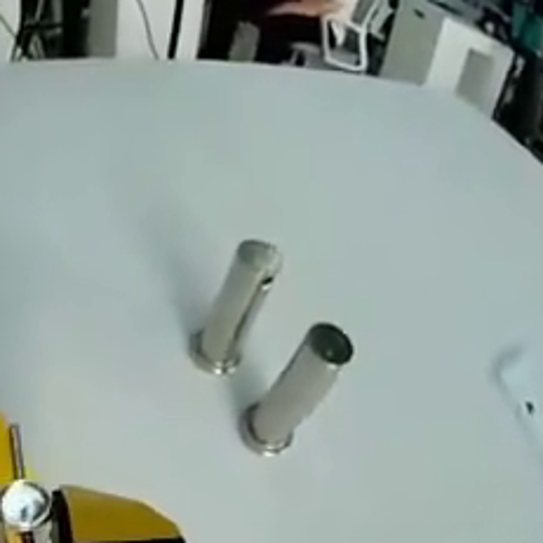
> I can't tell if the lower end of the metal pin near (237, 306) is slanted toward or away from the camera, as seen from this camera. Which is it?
away
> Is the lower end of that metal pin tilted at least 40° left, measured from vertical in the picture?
no
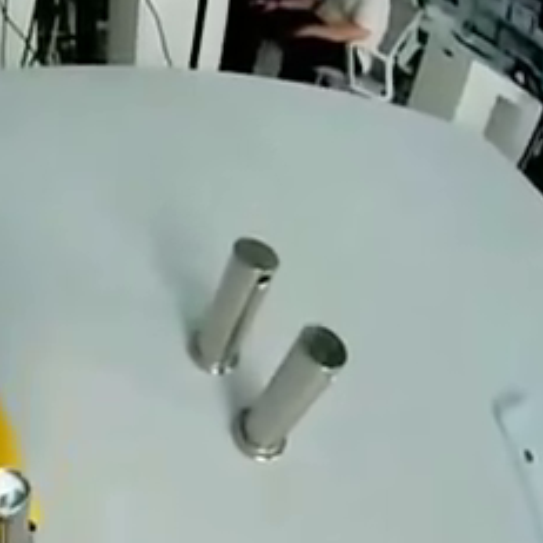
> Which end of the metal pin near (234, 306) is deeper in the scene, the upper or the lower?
lower
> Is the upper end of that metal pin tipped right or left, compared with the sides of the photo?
right
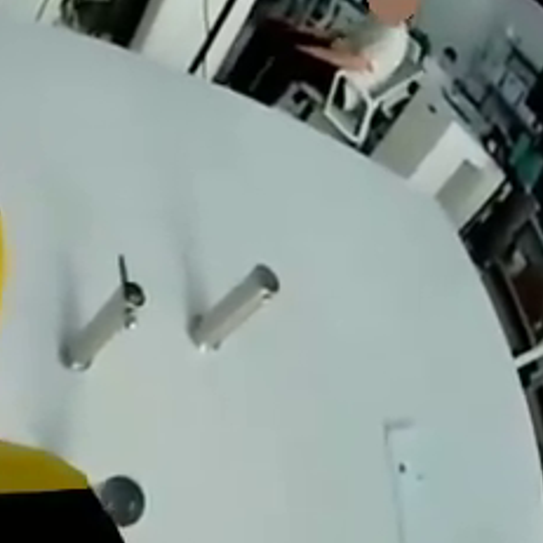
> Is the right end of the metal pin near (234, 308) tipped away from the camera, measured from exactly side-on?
no
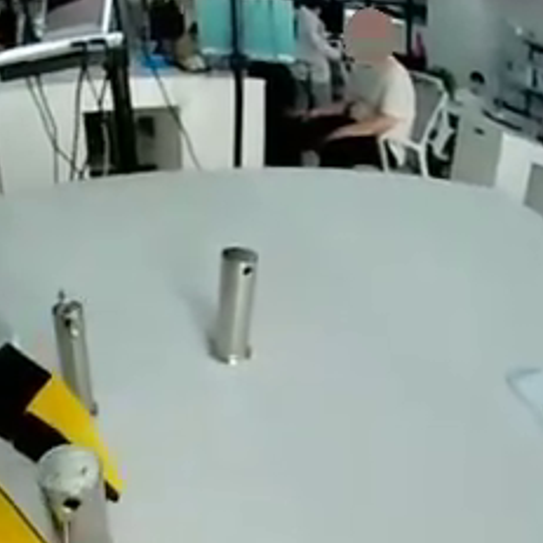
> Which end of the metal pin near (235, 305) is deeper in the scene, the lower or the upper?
lower
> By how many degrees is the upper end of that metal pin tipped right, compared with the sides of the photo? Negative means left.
6
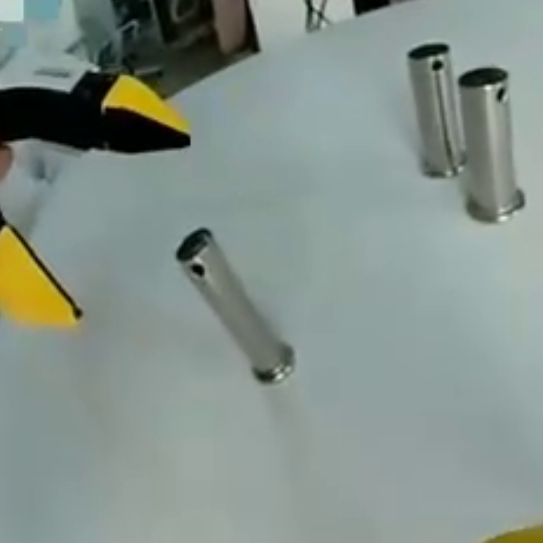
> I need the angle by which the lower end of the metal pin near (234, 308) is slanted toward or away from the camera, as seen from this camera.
away by 39°
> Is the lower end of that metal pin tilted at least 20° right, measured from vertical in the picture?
yes
